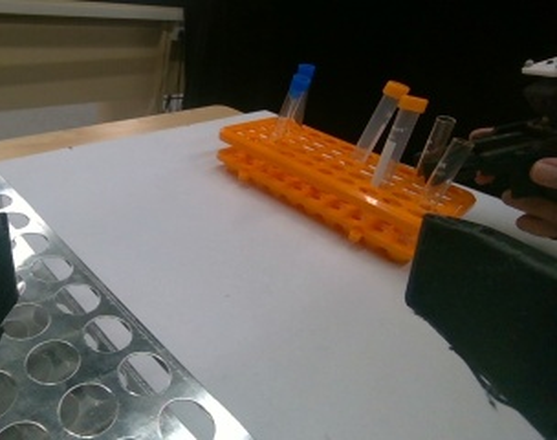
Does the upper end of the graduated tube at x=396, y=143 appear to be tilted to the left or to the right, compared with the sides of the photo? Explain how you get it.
Ends: upper x=416, y=97; lower x=377, y=186
Result: To the right.
